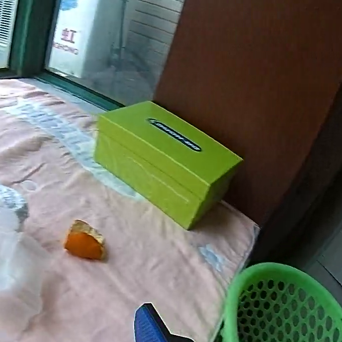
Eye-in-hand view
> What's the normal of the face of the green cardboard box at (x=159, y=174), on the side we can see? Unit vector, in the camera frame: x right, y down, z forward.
[-0.53, 0.30, -0.79]
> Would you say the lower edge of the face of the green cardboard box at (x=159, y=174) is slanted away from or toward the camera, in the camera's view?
away
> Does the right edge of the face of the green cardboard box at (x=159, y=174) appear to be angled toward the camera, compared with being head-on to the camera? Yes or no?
yes
